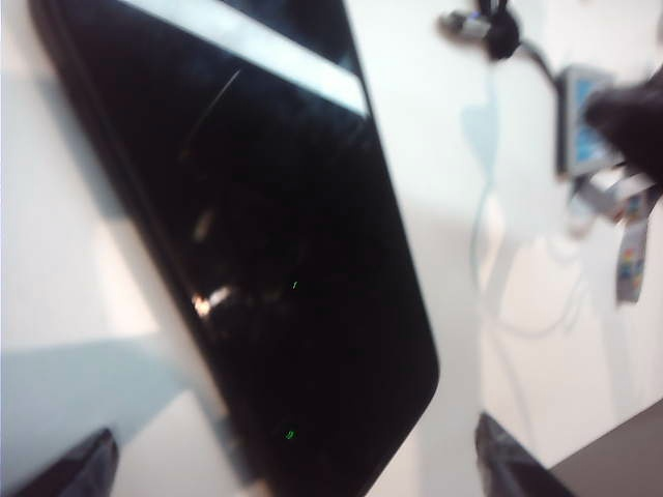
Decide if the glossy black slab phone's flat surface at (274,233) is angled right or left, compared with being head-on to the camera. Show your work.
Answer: Normal (right, down, forward): [0.73, 0.06, -0.68]
Result: right
